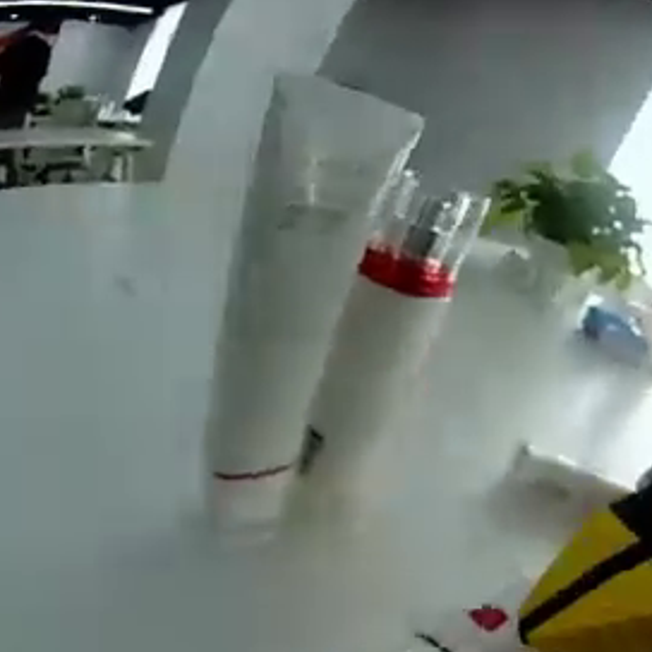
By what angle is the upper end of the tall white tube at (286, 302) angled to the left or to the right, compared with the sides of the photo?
16° right

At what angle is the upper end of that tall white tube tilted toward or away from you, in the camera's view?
21° toward

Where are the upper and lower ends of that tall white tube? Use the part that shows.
(362, 86) and (236, 529)

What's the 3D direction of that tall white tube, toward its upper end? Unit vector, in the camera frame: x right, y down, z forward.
[0.27, -0.91, -0.31]

